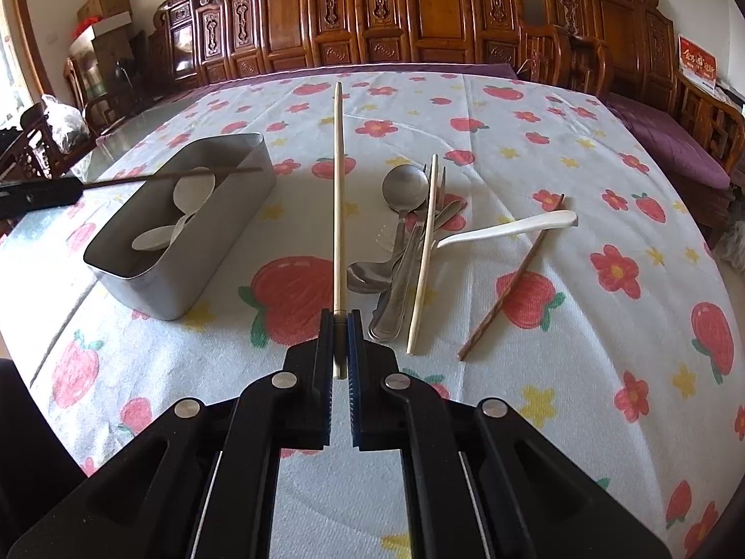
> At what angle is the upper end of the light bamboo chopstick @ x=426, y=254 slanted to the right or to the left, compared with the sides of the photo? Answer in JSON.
{"direction": "right", "degrees": 7}
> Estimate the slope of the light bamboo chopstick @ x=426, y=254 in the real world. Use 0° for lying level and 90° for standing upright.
6 degrees.
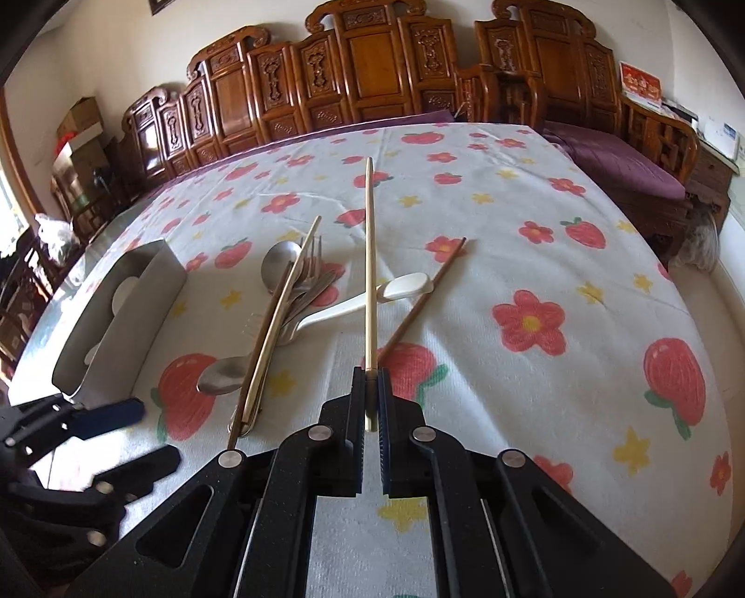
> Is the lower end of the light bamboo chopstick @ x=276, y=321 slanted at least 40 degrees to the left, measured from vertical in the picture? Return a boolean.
False
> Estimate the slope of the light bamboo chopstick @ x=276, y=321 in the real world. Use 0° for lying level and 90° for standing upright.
5 degrees.
